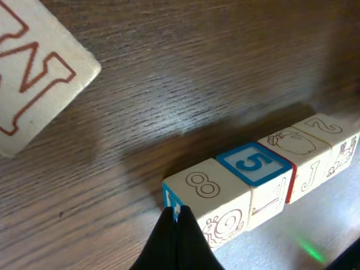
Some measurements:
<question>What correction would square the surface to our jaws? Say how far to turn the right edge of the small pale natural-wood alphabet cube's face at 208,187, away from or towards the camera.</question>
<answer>turn it 2 degrees away from the camera</answer>
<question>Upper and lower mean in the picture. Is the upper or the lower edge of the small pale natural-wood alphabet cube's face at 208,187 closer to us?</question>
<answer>the lower edge</answer>
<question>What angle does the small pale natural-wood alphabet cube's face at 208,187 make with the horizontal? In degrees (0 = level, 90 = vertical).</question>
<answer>87 degrees</answer>
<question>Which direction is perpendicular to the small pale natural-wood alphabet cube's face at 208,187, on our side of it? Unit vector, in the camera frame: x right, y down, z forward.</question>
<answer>(-0.03, -0.83, -0.55)</answer>
